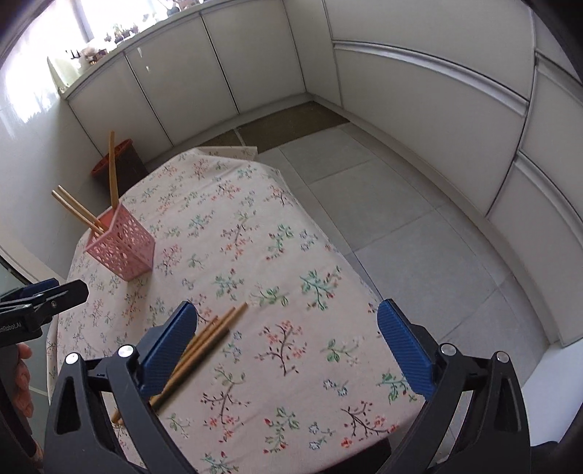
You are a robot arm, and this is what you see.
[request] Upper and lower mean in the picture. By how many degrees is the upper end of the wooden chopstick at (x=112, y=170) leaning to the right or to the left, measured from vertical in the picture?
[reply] 3 degrees left
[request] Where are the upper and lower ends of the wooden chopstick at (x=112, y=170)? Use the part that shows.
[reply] (x=112, y=130) and (x=116, y=209)
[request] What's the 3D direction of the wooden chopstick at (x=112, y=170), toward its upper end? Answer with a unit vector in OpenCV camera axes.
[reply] x=-0.06, y=-0.97, z=-0.25
